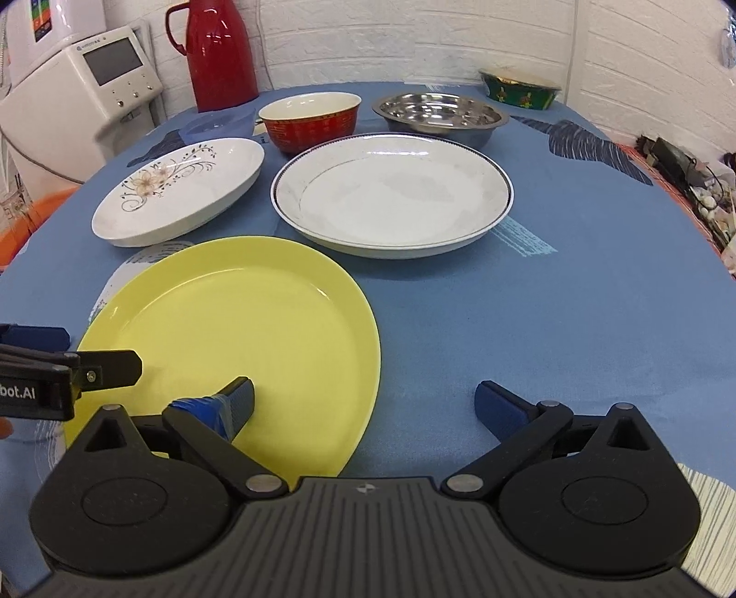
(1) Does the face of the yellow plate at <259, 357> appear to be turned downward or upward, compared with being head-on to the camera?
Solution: upward
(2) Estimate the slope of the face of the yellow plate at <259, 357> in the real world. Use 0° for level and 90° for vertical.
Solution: 1 deg
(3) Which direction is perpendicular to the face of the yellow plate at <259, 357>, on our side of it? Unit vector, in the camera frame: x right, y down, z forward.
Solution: x=-0.06, y=-0.67, z=-0.74
